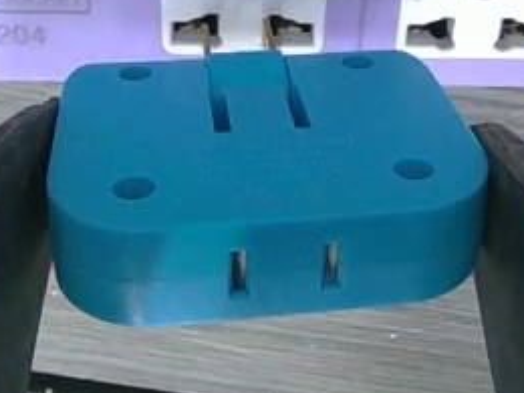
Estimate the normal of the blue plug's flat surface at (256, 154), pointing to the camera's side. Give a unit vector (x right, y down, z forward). (0.01, -0.78, -0.63)
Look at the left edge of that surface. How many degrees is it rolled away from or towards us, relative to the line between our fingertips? Towards us by 1°.
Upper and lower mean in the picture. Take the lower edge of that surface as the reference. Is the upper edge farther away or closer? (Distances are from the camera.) Farther away.
